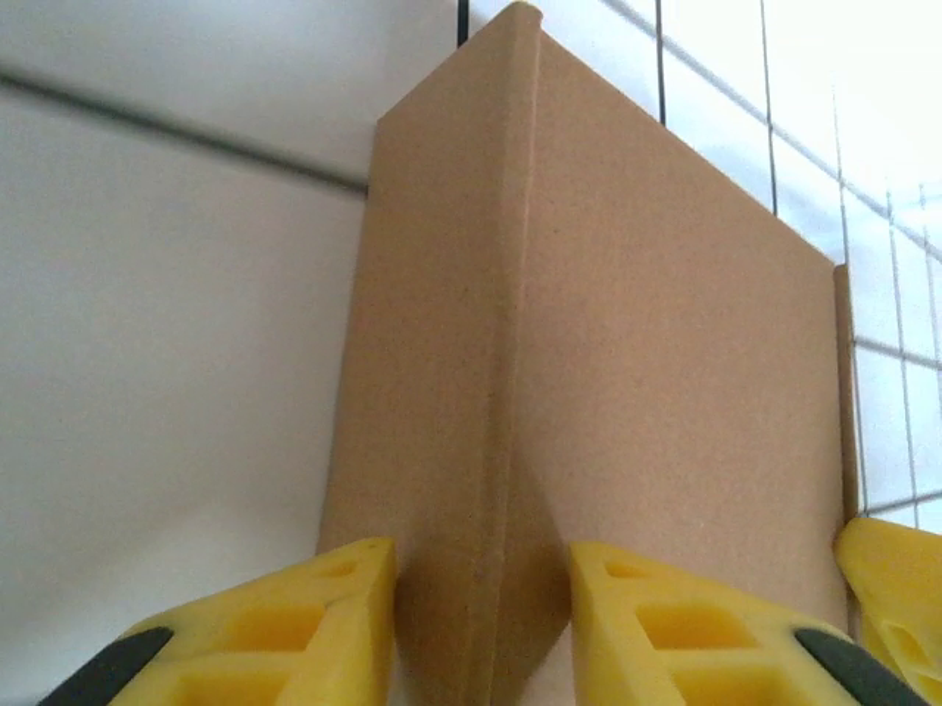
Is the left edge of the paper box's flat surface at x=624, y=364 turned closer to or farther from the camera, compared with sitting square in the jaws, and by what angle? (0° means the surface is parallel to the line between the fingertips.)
41° closer to the camera.
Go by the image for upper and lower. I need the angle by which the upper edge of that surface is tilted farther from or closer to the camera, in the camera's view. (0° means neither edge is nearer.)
9° farther from the camera.
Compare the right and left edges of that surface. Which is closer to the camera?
The left edge.
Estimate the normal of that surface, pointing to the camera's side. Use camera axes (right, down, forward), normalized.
x=0.65, y=-0.10, z=-0.76
